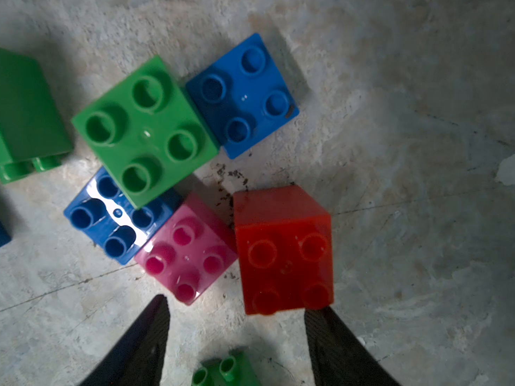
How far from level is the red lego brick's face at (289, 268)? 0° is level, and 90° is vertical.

3 deg.

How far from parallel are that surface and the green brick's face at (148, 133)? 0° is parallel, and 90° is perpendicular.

6 deg.

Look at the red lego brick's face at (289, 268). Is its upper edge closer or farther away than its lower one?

Closer.

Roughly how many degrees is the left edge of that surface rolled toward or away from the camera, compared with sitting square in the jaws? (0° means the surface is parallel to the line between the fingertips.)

Toward by 1 deg.

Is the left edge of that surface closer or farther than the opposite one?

Closer.

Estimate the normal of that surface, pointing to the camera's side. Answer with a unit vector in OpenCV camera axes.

[0.11, 0.25, -0.96]

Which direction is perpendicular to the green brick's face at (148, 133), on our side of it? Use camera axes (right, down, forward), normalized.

[0.20, 0.29, -0.94]

